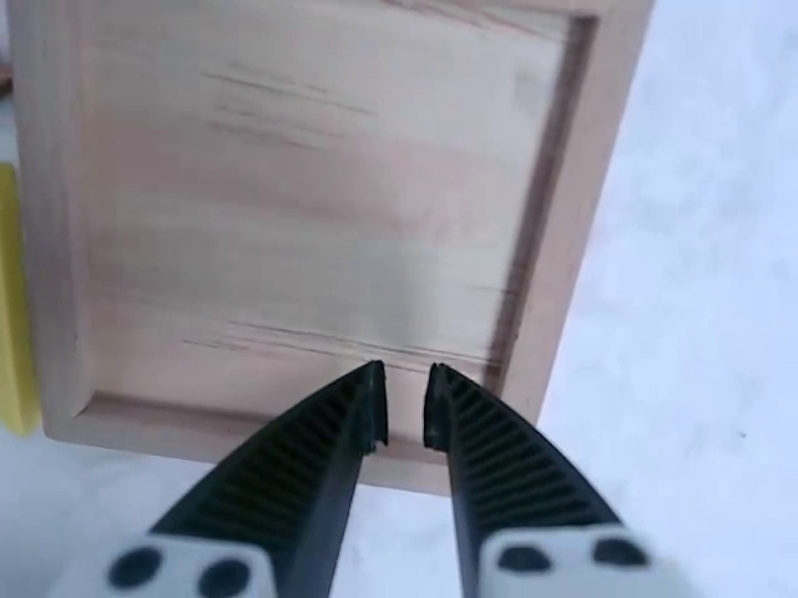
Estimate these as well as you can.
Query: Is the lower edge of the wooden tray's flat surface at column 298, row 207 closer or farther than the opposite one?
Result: farther
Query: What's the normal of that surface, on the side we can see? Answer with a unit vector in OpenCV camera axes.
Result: x=-0.04, y=0.35, z=-0.94
